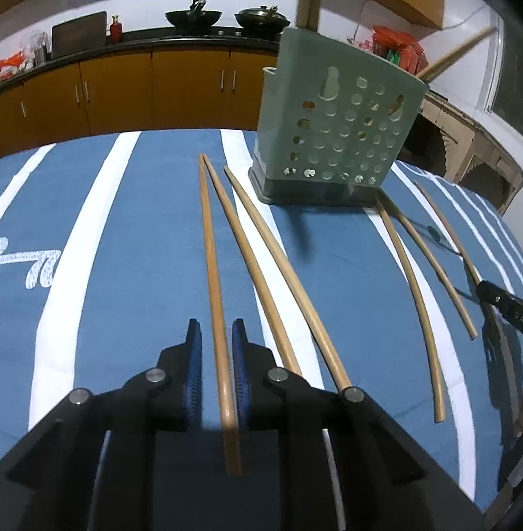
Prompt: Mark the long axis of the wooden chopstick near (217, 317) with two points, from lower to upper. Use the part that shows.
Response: (235, 476) and (200, 155)

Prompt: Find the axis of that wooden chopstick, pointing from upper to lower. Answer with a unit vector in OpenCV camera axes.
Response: (0.20, 0.80, -0.57)

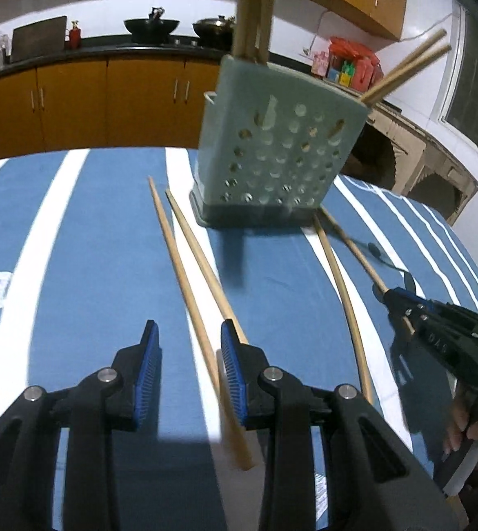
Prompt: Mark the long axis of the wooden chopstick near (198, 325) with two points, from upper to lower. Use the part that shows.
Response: (149, 177) and (249, 469)

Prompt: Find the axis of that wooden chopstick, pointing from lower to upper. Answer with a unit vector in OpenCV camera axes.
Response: (-0.39, -0.77, 0.51)

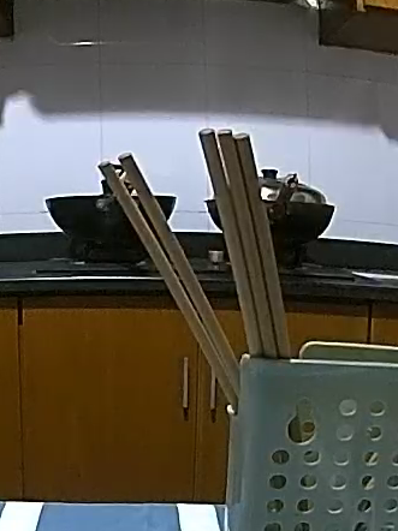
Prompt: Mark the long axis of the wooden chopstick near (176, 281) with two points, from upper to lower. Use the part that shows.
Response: (103, 163) and (244, 402)

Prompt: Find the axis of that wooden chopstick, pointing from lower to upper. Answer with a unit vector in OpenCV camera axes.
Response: (-0.47, -0.84, -0.29)

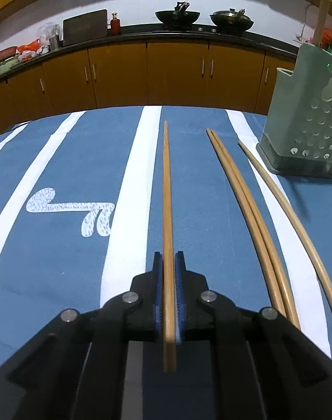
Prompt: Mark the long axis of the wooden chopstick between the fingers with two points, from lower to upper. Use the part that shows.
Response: (170, 372) and (165, 121)

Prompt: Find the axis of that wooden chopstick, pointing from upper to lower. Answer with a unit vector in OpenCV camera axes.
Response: (0.01, 0.75, -0.66)

